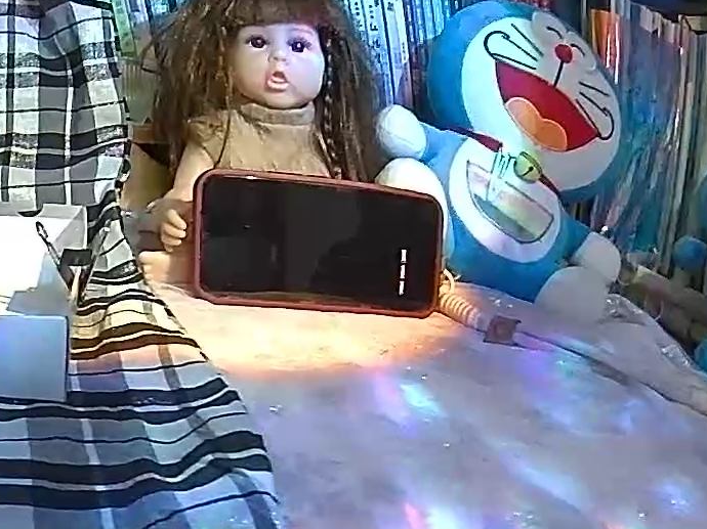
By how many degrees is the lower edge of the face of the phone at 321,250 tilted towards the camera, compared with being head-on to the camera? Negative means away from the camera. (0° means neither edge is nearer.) -2
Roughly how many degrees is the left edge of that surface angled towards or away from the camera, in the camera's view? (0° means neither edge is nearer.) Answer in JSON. {"direction": "towards", "degrees": 22}
